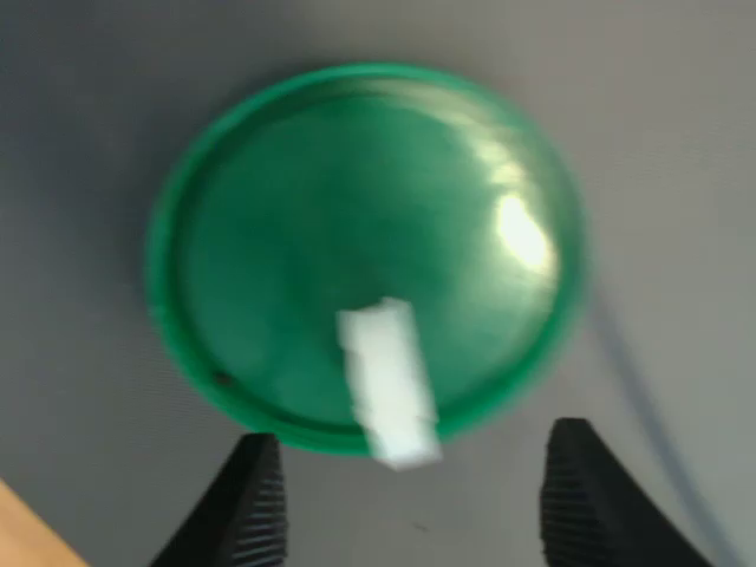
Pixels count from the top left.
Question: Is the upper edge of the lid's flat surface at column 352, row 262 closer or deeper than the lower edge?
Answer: Closer.

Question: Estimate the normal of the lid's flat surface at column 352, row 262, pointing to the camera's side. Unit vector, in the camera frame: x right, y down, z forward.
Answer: (0.02, 0.40, -0.92)

